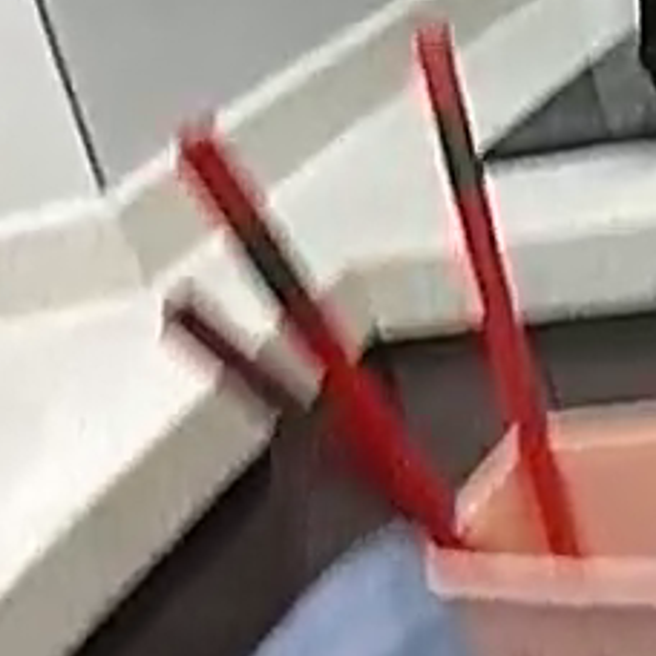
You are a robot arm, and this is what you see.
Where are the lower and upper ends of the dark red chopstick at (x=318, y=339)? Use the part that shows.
(x=450, y=551) and (x=191, y=126)
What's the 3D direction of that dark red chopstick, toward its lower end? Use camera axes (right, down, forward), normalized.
[0.52, 0.83, 0.23]
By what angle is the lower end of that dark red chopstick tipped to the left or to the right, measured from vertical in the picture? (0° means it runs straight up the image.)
31 degrees right
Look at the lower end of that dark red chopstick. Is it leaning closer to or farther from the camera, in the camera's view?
farther
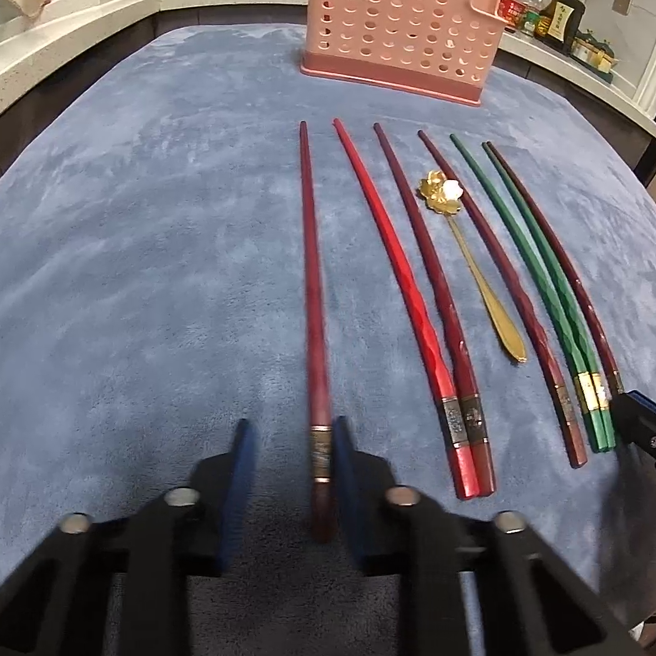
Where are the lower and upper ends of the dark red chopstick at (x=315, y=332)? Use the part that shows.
(x=322, y=542) and (x=302, y=122)
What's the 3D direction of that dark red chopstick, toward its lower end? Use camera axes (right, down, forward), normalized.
[0.06, 0.87, -0.49]
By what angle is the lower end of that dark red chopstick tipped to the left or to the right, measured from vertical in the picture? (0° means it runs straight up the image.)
3 degrees right
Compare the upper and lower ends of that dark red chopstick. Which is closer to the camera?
lower
